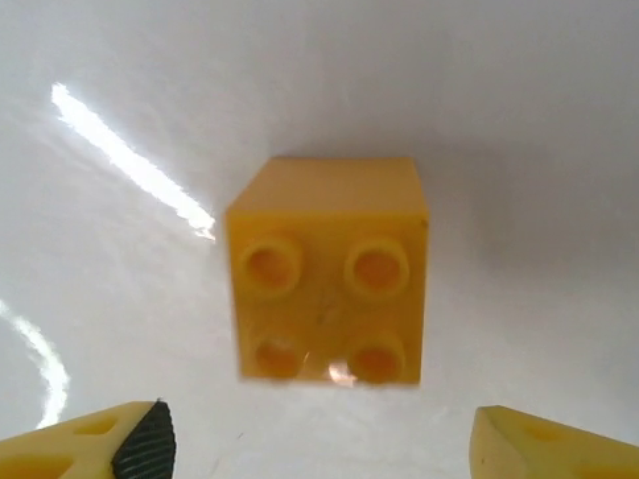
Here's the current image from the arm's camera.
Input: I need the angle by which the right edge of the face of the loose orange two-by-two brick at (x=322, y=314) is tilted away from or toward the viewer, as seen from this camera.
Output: toward the viewer by 5°
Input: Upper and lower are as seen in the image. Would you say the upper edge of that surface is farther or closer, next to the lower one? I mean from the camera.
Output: closer
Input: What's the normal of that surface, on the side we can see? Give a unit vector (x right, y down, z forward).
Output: (-0.08, 0.31, -0.95)
